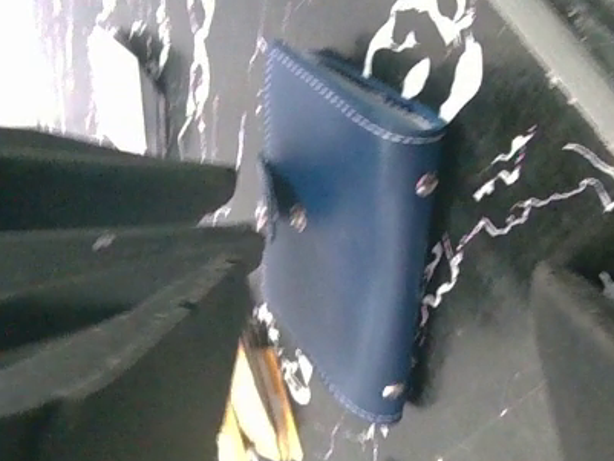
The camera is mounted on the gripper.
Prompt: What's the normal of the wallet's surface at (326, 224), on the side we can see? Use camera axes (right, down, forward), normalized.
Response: x=-0.86, y=0.25, z=-0.44

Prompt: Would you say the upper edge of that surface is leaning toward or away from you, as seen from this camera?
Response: Toward me.

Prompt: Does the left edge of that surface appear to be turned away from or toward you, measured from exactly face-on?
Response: Away from me.

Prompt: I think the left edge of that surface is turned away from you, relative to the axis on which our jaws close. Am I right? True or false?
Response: True.

